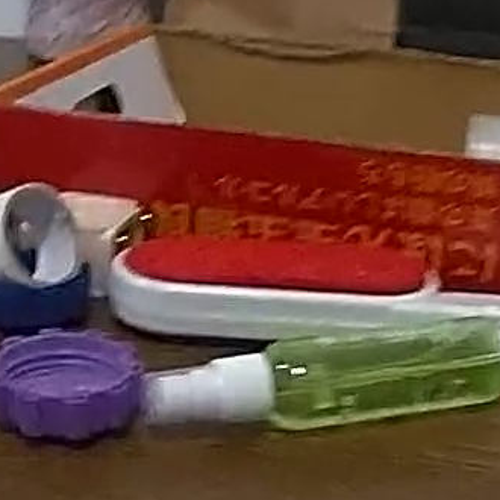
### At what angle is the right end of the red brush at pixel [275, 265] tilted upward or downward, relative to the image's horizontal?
3° downward

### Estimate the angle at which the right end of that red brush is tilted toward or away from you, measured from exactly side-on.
1° away from me

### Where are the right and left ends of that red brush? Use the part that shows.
[428, 273] and [123, 255]

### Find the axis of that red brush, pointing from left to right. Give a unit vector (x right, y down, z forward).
x=1.00, y=0.06, z=-0.01

